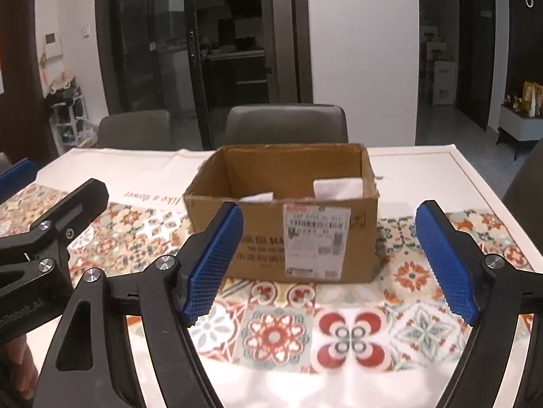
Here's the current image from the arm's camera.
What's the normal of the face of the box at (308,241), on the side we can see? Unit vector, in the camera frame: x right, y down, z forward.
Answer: [-0.19, 0.60, -0.77]
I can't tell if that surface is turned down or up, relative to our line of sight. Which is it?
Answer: down
